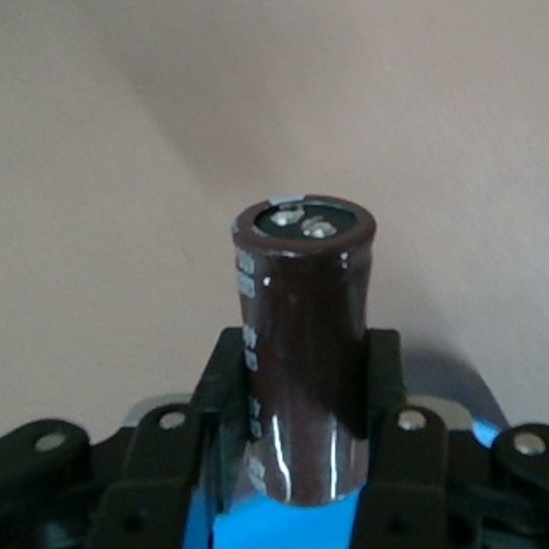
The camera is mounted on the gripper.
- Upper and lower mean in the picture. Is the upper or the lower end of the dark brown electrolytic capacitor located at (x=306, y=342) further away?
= Lower
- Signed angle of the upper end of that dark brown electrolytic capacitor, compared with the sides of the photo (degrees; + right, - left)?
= 1
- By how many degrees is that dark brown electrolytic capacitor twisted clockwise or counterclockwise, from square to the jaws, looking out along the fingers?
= Clockwise by 3°
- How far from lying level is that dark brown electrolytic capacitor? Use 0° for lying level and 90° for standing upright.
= 4°
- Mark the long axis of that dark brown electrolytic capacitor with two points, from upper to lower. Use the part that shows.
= (x=309, y=197) and (x=302, y=506)
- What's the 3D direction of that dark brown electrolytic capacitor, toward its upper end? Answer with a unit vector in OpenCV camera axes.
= [0.00, -0.90, -0.45]
